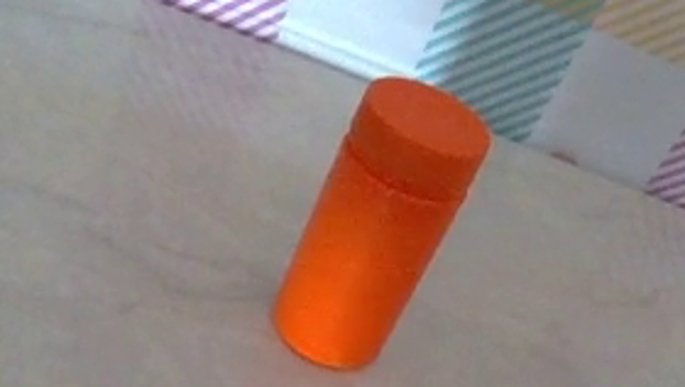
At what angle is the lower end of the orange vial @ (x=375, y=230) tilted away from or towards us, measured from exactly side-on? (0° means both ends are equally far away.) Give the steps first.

Ends: lower (x=312, y=360); upper (x=442, y=91)
Axis, upper to lower (right, down, forward): [-0.36, 0.81, 0.46]
Result: 29° away from us

